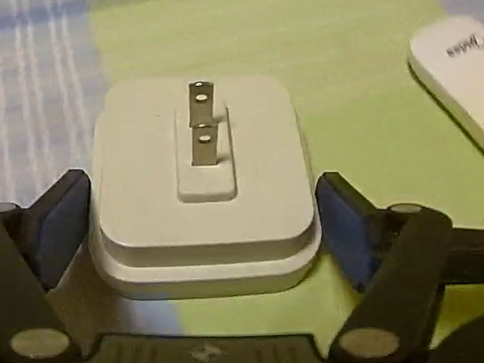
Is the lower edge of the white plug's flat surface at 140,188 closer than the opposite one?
yes

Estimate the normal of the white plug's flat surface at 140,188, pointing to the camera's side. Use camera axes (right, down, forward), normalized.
(0.05, -0.52, -0.85)

